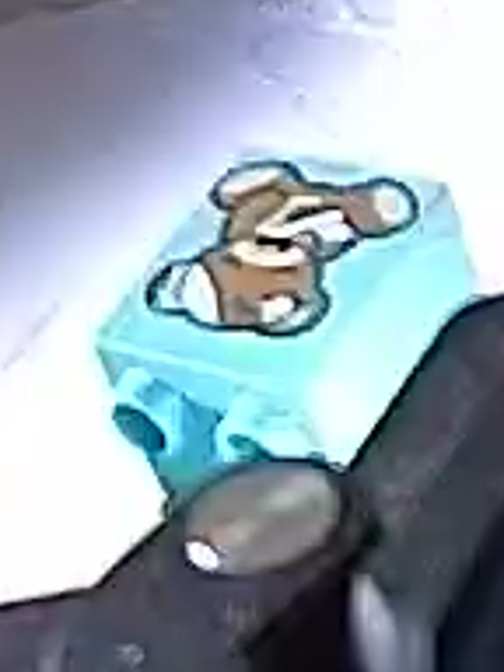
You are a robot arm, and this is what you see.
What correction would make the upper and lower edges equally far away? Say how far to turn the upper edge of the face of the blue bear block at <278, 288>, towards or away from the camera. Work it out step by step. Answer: Normal (right, down, forward): [-0.29, -0.73, -0.62]
Result: turn it towards the camera by 51°
